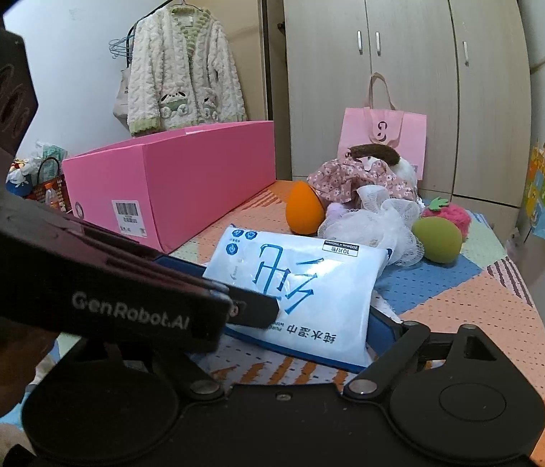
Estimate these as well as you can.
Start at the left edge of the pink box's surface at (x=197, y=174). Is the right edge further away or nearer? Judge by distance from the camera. further away
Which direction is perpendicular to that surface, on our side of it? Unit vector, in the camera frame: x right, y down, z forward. [0.91, 0.14, -0.38]
